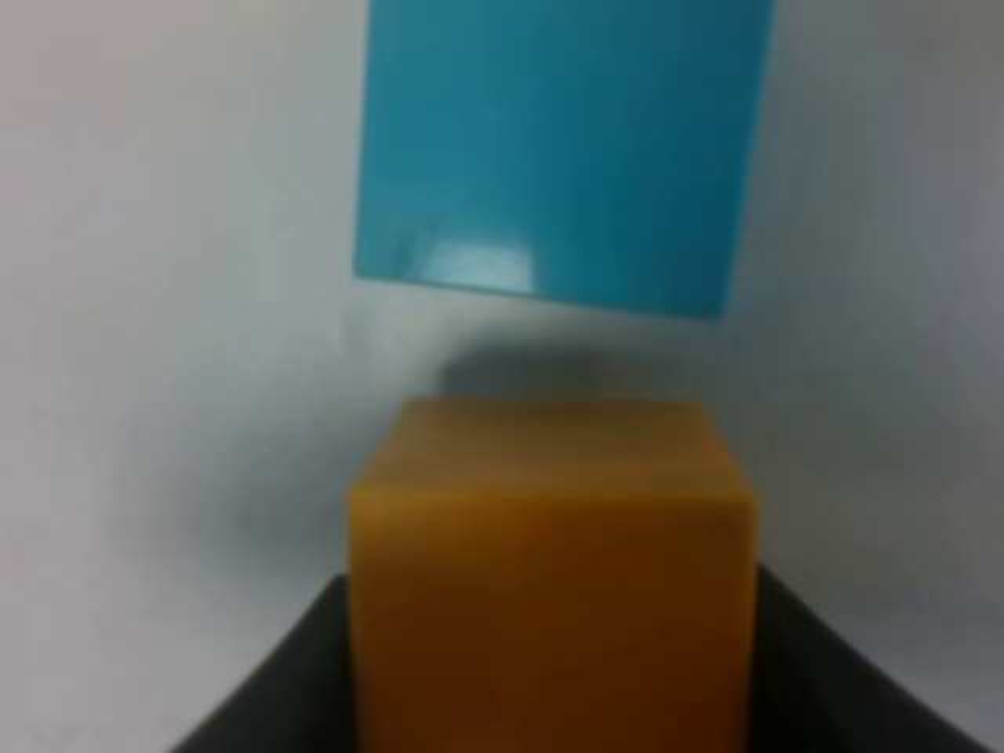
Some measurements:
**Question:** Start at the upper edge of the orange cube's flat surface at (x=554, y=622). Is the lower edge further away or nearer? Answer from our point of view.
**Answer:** further away

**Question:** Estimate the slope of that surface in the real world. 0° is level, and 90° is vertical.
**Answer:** 9°

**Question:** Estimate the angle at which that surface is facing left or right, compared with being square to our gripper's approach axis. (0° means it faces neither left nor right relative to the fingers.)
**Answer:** left by 3°

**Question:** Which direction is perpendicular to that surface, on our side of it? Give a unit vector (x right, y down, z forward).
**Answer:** [-0.02, 0.26, -0.97]

